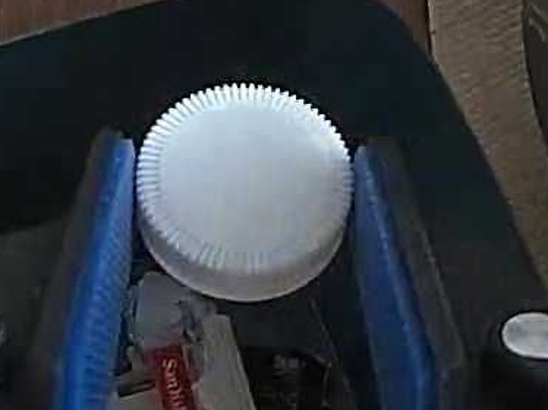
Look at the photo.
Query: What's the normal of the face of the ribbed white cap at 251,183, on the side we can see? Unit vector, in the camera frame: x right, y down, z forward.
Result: (0.08, -0.36, -0.93)
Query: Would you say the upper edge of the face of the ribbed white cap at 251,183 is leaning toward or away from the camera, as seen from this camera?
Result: away
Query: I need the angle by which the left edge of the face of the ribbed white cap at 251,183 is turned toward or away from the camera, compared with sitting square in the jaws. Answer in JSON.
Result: {"direction": "toward", "degrees": 2}
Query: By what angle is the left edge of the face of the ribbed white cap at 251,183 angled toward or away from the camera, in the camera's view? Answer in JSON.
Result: {"direction": "toward", "degrees": 4}
